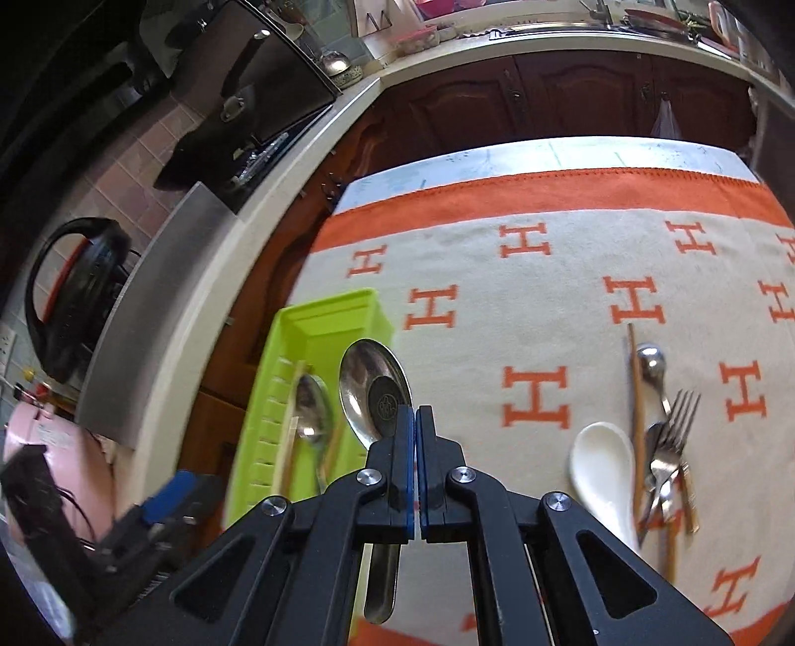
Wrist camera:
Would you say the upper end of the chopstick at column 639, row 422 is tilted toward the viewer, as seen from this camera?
nope
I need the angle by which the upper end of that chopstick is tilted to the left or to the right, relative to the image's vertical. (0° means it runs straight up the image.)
left by 2°
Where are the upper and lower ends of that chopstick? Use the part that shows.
column 628, row 323 and column 635, row 522
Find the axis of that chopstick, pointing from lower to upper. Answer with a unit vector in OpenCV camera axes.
x=0.19, y=-0.86, z=0.48
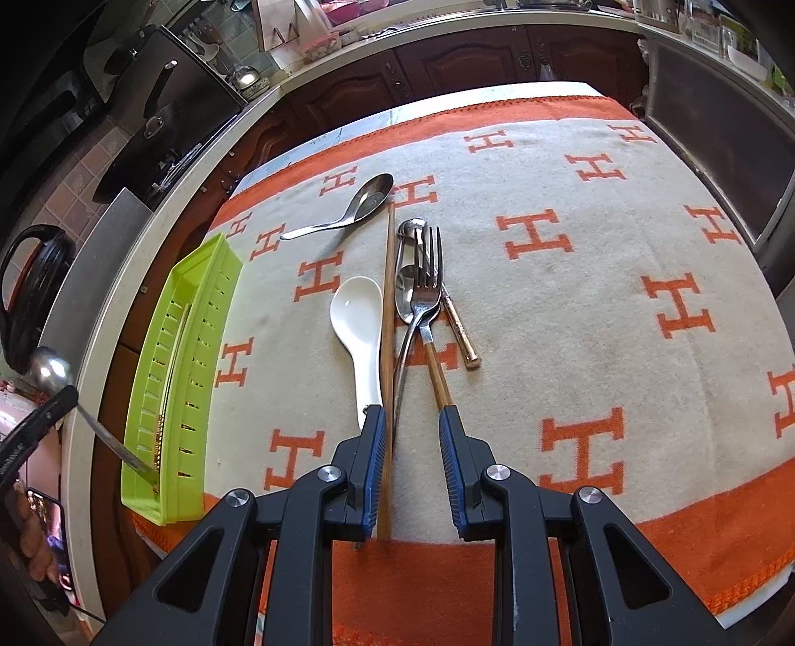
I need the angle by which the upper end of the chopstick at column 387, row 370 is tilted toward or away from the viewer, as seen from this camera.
away by 25°
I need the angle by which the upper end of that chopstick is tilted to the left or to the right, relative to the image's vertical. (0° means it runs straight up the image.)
right by 1°
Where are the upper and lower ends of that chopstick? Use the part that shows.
column 392, row 201 and column 388, row 540
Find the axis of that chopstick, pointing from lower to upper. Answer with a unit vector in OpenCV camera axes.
x=0.00, y=-0.89, z=0.46
